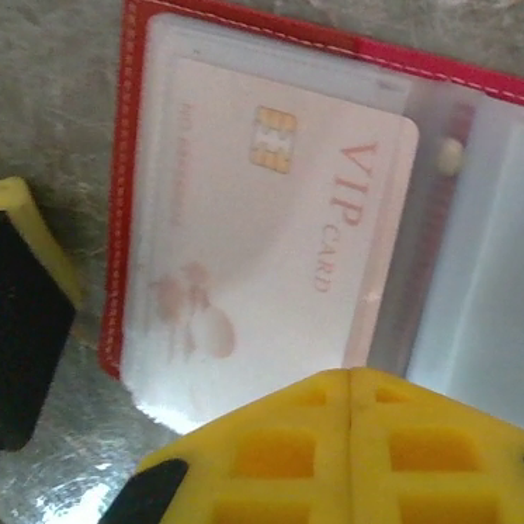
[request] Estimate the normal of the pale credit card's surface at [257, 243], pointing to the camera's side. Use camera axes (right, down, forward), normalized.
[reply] (-0.58, 0.29, -0.76)
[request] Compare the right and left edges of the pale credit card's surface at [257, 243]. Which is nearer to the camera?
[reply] right
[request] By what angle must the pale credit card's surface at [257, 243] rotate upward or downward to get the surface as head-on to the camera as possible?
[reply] turn it 19 degrees up
